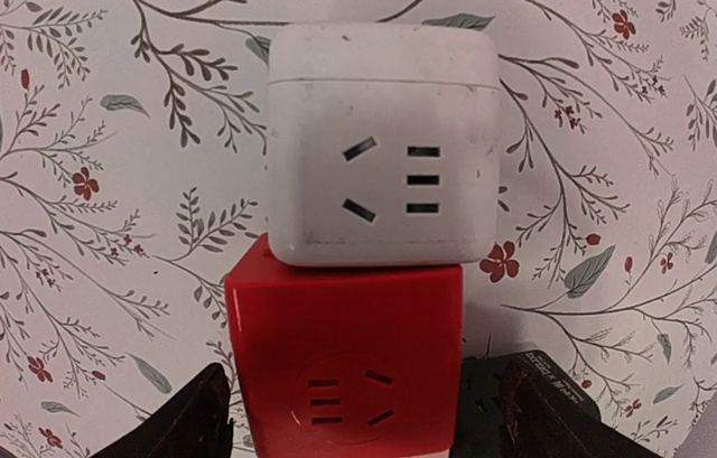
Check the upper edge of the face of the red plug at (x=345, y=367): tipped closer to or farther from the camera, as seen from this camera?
Closer to the camera.
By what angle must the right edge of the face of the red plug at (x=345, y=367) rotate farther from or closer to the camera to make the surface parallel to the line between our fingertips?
Turn it 4 degrees closer to the camera.
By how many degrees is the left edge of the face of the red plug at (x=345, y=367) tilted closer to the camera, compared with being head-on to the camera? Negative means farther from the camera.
3
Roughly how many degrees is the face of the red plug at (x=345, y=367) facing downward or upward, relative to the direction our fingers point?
19 degrees upward.
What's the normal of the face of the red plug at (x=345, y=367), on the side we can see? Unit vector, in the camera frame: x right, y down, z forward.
(0.07, 0.21, -0.98)
